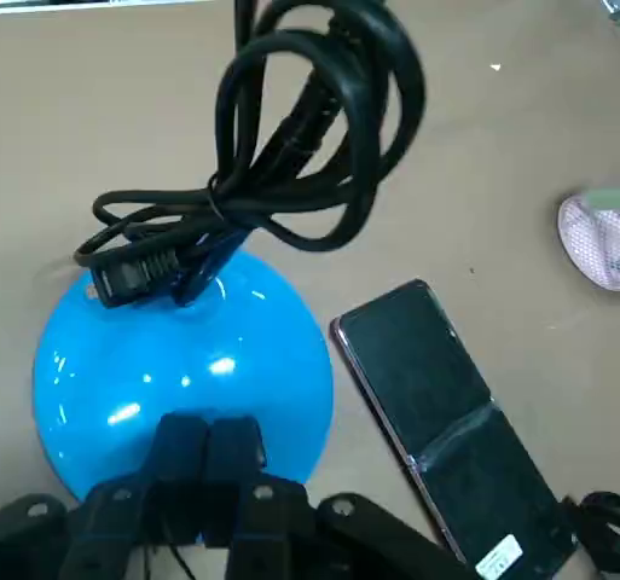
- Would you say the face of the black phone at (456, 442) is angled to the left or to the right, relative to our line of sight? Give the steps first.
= Normal (right, down, forward): x=0.44, y=-0.36, z=-0.82
Result: To the right
